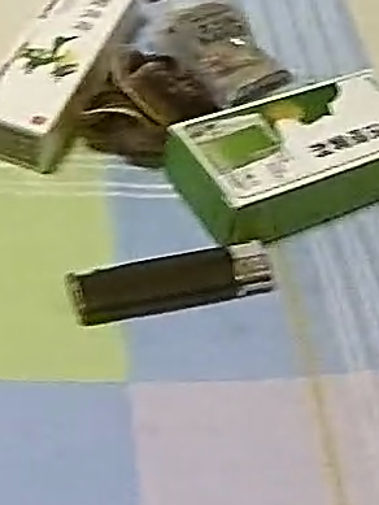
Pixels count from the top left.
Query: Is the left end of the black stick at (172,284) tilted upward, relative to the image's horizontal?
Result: No.
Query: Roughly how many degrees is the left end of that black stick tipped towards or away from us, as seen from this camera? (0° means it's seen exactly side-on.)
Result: Towards by 17 deg.
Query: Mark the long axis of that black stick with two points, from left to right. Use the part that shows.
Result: (70,303) and (273,264)
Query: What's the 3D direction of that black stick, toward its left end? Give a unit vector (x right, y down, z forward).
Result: [-0.93, 0.17, -0.32]
